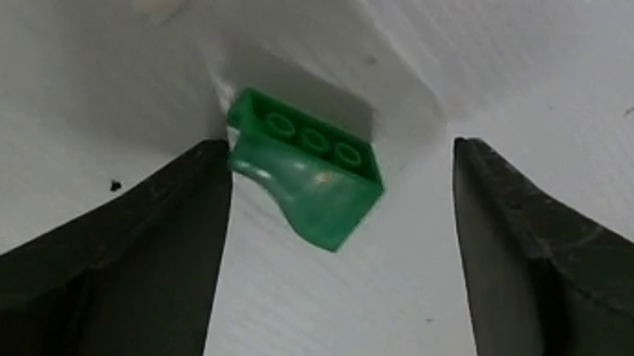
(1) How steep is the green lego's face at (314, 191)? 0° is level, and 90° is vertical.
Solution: 3°
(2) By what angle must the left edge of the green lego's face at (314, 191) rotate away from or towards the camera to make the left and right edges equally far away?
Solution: turn it away from the camera by 4°
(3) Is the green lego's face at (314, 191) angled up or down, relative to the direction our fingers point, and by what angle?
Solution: up by 20°
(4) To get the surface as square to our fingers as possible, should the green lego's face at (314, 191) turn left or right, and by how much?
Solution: turn it left by 7°
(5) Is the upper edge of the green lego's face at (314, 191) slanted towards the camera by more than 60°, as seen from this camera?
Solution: no
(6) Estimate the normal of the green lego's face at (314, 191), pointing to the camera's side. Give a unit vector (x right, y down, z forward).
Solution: x=0.06, y=0.63, z=-0.77
